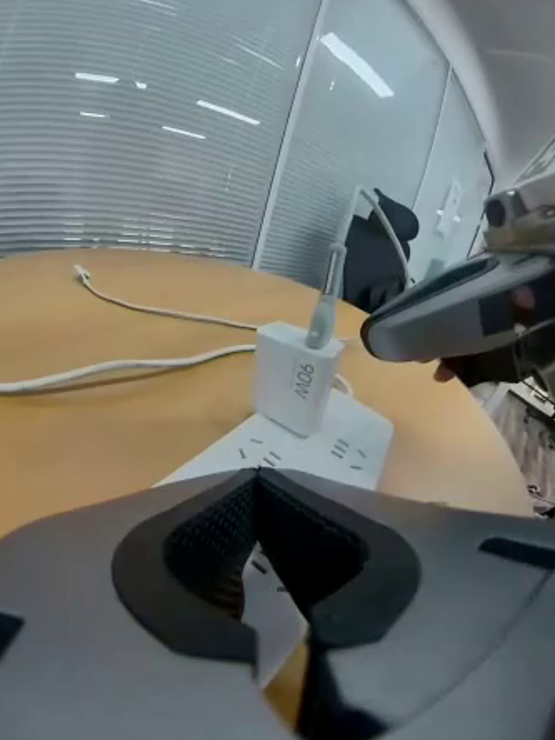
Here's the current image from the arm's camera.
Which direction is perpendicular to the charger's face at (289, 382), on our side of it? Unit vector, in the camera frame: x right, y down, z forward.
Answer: (-0.51, 0.36, -0.78)
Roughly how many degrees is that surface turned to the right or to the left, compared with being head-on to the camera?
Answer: To the left by 31 degrees.
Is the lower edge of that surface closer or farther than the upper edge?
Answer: Farther.
